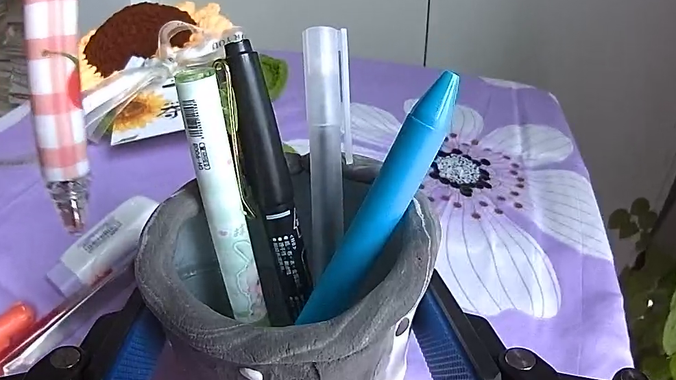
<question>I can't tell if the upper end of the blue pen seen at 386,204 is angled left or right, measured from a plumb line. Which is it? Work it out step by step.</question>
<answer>Ends: upper 453,72; lower 311,331
Axis, lower to upper (right, down, forward): x=0.43, y=-0.84, z=-0.33
Up: x=0.03, y=-0.81, z=-0.59
Result: right</answer>
